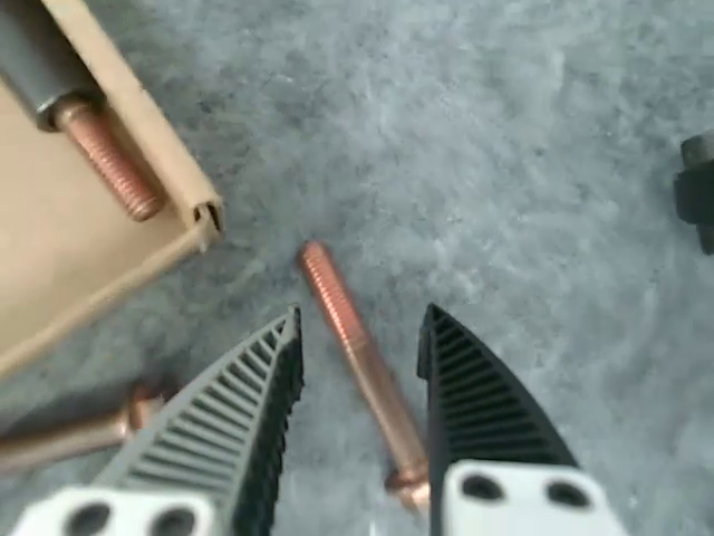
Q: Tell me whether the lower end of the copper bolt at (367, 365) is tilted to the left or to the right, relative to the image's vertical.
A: right
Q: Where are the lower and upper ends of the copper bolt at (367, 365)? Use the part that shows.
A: (434, 500) and (306, 242)
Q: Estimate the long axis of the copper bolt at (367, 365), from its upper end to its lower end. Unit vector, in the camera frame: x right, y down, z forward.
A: [0.45, 0.89, -0.06]
